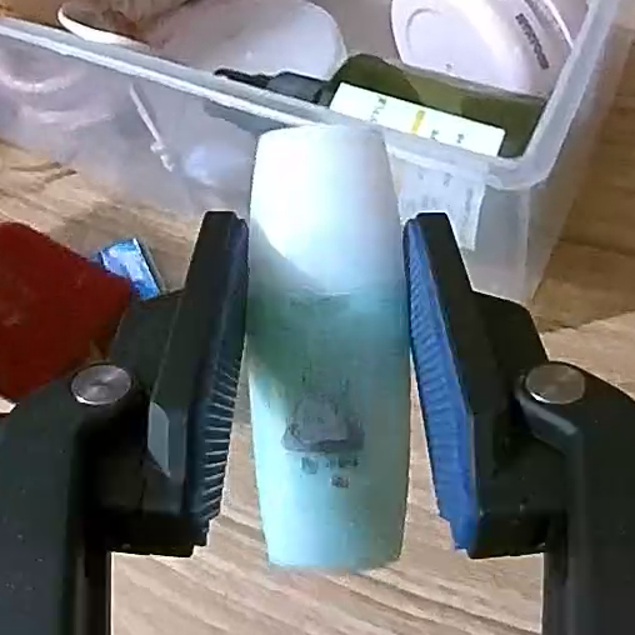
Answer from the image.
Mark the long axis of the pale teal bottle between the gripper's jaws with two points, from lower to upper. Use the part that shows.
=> (336, 571) and (328, 125)
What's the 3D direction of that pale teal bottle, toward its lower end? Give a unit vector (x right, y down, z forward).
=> x=0.02, y=1.00, z=-0.08
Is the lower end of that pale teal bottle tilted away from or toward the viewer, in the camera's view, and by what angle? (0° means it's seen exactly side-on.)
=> toward by 3 deg
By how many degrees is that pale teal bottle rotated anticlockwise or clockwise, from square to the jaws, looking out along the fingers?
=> anticlockwise by 1 deg
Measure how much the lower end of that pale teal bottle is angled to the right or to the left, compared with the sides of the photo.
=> right by 1 deg
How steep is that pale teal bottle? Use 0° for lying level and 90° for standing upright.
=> 26 deg
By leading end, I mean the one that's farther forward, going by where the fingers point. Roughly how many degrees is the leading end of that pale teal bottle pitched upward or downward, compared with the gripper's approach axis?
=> up by 50 deg
